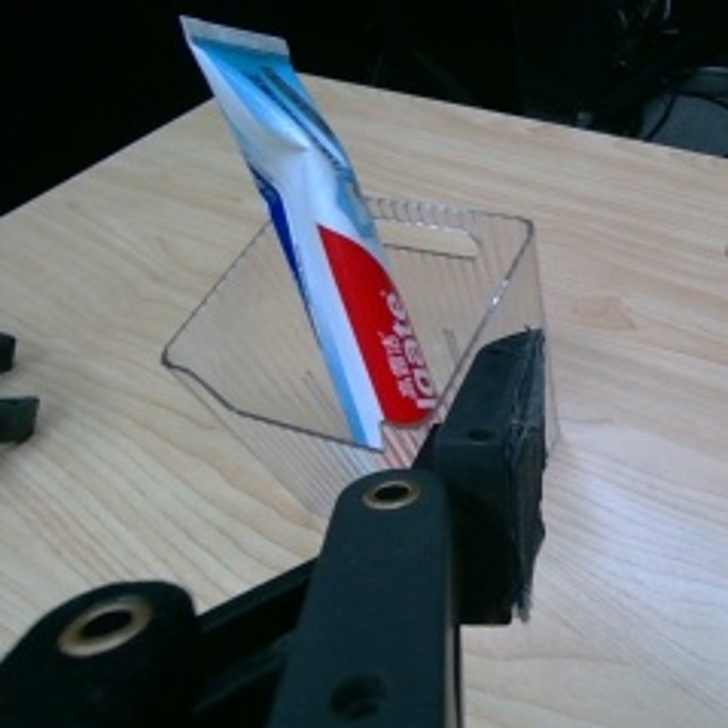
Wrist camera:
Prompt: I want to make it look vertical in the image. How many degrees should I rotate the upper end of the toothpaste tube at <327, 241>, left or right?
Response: turn it 23° right

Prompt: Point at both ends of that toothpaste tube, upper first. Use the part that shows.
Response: <230, 9> and <409, 434>

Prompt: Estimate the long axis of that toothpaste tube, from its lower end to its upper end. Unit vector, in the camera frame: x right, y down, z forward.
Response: [-0.37, -0.93, -0.06]

